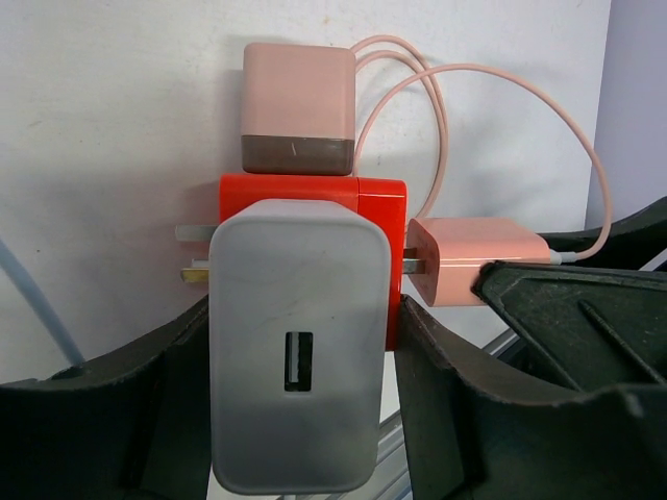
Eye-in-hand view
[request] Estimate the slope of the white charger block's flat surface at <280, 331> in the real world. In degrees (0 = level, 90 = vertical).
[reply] 38 degrees
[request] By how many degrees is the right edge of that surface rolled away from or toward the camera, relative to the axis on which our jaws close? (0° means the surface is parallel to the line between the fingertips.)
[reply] away by 8 degrees
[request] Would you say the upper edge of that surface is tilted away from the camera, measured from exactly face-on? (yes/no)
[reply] no
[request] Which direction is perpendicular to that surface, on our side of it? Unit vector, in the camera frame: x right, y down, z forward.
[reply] [0.13, 0.10, -0.99]
